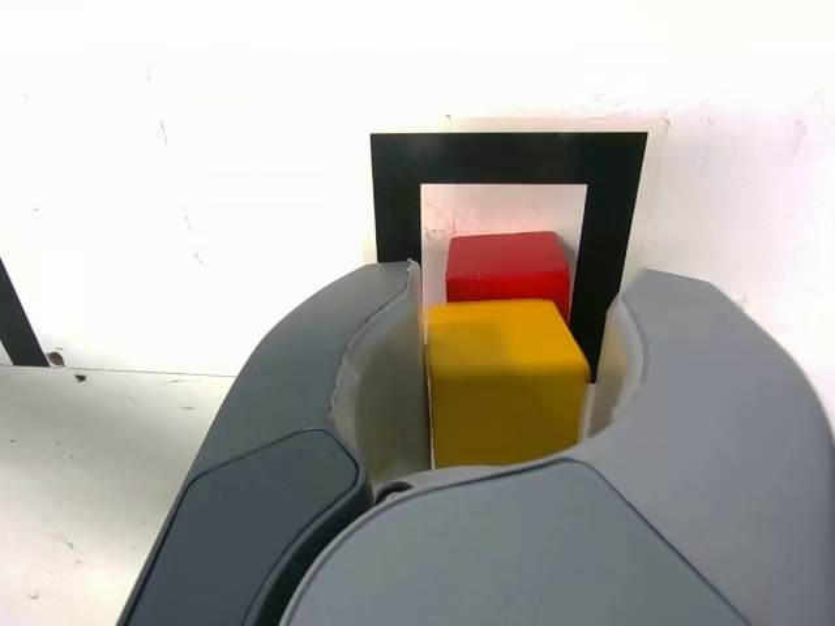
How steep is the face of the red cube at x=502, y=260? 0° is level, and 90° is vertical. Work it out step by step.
Normal (right, down, forward): (-0.06, -0.88, -0.47)
Up: (-0.09, 0.47, -0.88)
Result: 90 degrees
